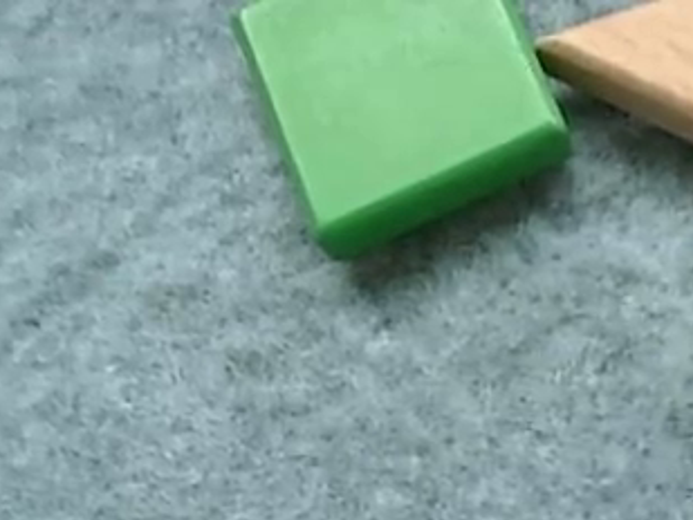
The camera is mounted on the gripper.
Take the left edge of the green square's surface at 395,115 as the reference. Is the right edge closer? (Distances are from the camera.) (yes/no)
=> Yes
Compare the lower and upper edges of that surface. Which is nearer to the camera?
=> The lower edge
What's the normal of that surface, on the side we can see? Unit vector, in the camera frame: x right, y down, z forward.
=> x=-0.31, y=-0.32, z=-0.89
